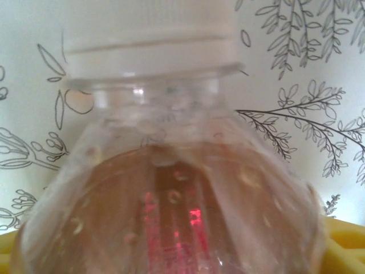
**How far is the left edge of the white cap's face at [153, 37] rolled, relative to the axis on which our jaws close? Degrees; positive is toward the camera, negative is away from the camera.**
7

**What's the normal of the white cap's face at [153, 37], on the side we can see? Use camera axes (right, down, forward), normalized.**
x=0.10, y=0.35, z=-0.93

